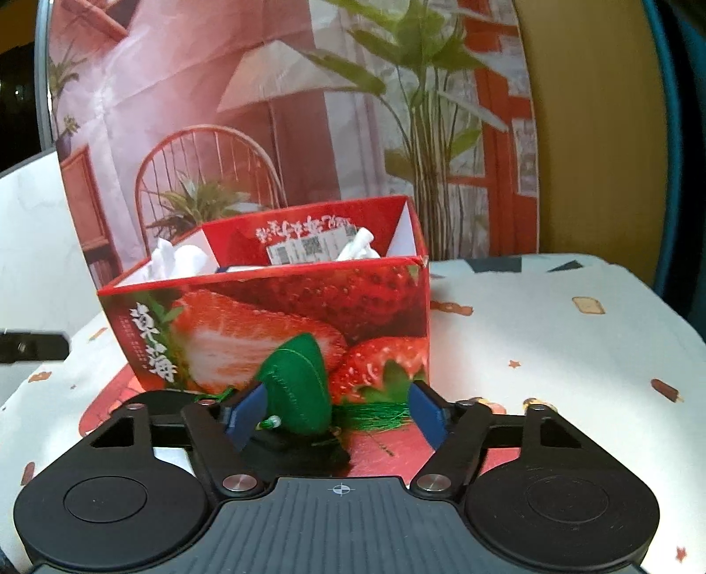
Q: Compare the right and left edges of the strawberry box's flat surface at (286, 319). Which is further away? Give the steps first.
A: Normal (right, down, forward): x=-0.13, y=0.45, z=-0.89
Result: Left.
